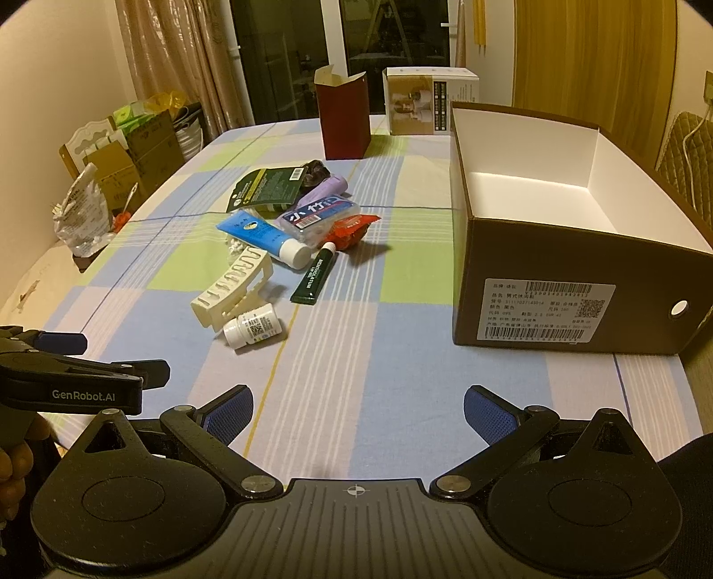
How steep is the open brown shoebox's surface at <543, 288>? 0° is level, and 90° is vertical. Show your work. Normal (right, down, forward): [-0.20, 0.68, -0.71]
Up: [-0.10, -0.71, -0.70]
Result: 88 degrees
